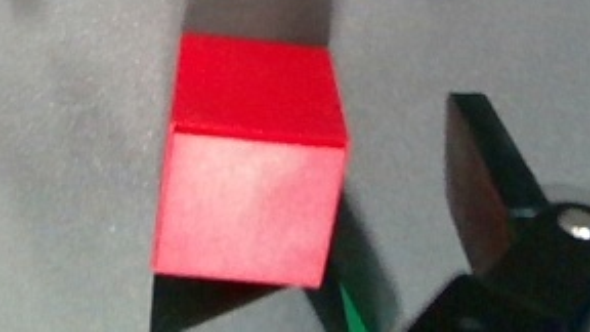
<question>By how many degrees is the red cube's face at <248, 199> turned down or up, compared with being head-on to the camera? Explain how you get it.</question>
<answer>Normal (right, down, forward): [0.10, 0.53, -0.84]
Result: down by 34 degrees</answer>
